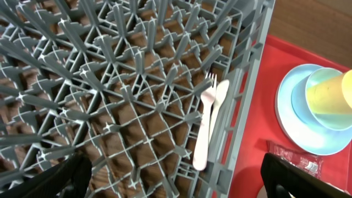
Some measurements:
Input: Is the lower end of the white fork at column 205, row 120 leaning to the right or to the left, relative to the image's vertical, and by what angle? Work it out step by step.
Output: Ends: lower column 198, row 170; upper column 212, row 73
Result: Left by 9 degrees.
